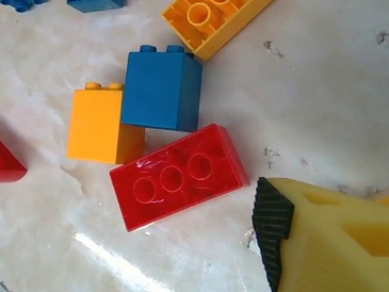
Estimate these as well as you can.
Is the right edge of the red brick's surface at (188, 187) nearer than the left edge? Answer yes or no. Yes.
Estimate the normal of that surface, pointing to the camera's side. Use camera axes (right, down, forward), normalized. [-0.32, -0.04, -0.95]
